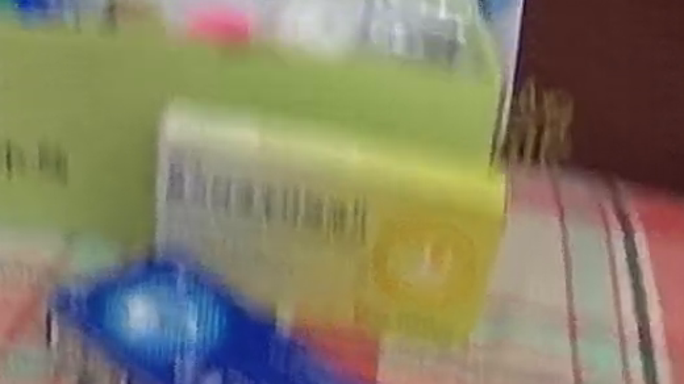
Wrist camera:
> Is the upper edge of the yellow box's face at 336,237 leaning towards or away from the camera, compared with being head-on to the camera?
Towards the camera.
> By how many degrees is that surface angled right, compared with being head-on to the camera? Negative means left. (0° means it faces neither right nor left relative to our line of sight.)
-7
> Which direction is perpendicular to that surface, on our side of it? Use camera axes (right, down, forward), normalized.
(-0.10, 0.45, -0.89)
